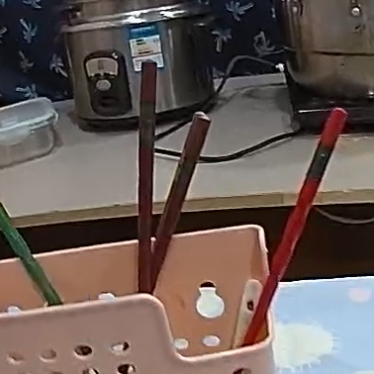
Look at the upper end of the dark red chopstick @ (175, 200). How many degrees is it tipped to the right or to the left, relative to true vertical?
To the right by 27 degrees

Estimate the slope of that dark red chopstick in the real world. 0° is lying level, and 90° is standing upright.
62 degrees

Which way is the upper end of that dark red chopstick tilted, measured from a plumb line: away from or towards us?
Away from us

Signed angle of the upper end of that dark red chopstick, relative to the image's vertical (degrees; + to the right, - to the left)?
18

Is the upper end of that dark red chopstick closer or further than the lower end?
Closer

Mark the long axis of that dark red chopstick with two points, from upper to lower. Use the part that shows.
(204, 113) and (148, 288)

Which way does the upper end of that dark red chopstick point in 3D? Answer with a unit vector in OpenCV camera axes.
x=0.30, y=-0.94, z=-0.17

